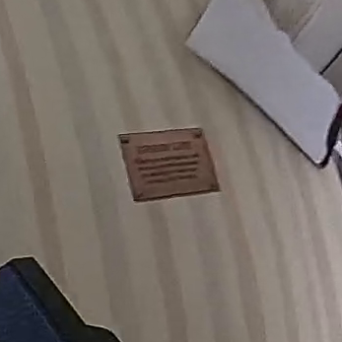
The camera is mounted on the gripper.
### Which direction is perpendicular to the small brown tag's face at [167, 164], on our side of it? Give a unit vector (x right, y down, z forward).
x=0.46, y=-0.42, z=-0.78

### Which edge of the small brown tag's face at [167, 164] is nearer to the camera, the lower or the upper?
Lower

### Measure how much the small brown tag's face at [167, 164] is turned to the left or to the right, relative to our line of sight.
30 deg right

